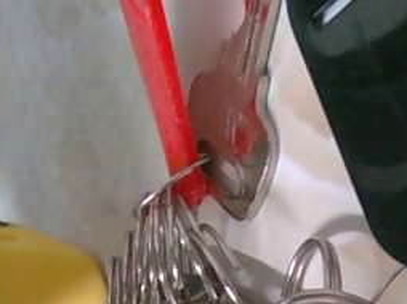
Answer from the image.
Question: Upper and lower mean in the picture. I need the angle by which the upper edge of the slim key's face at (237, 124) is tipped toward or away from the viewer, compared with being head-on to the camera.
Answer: 0°

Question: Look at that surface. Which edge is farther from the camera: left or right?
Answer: left

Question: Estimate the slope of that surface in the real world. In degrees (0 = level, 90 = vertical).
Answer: 1°

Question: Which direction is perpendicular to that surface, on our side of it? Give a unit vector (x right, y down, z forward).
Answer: (-0.86, 0.04, -0.51)

